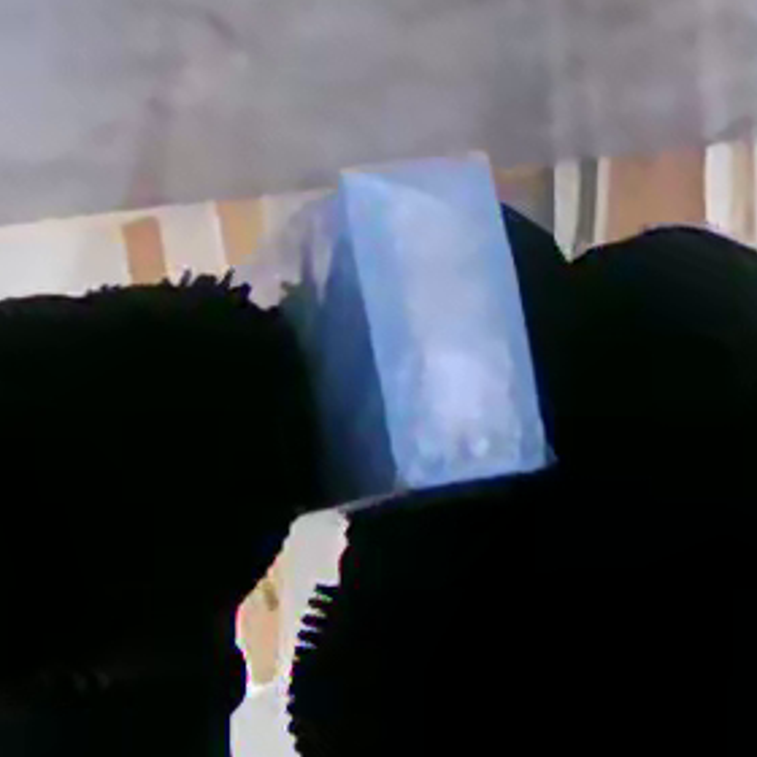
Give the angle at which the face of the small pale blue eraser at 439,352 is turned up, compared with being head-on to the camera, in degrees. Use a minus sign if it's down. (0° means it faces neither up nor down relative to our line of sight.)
15
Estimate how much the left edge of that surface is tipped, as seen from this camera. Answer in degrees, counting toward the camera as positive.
15
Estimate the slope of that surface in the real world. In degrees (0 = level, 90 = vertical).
86 deg
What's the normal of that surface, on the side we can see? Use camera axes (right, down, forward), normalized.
[0.22, -0.23, -0.95]
